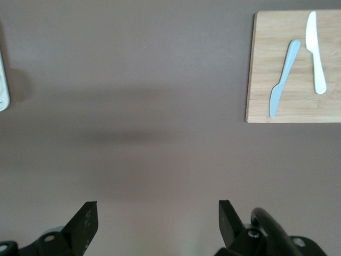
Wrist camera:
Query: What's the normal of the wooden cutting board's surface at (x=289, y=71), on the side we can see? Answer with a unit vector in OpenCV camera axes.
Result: [0.00, 0.26, -0.97]
